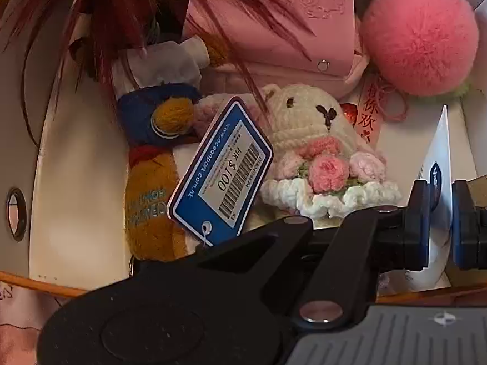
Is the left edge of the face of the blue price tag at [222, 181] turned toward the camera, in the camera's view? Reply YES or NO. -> YES
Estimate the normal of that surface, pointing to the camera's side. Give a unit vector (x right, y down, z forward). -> x=0.72, y=0.02, z=-0.70
